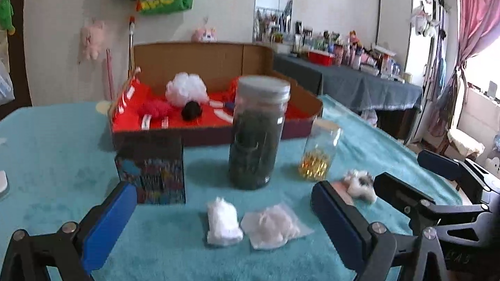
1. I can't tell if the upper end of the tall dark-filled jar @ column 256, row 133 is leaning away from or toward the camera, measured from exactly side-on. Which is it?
Toward
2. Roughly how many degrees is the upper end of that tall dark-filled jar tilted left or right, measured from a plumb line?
0°
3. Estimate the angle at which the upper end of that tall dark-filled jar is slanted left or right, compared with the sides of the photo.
Right by 8°
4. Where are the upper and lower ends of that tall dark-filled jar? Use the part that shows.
column 264, row 75 and column 247, row 191
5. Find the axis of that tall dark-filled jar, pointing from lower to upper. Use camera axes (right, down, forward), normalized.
[0.11, -0.88, -0.45]
